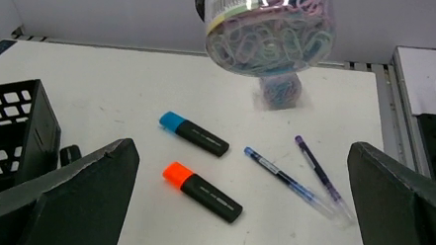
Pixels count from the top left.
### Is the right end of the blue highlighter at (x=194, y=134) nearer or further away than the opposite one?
Nearer

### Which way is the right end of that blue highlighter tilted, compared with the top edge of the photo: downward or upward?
Downward

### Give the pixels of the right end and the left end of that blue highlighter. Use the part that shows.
(x=226, y=151) and (x=161, y=116)

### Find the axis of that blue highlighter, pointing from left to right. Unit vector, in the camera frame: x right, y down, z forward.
(0.79, 0.40, -0.47)

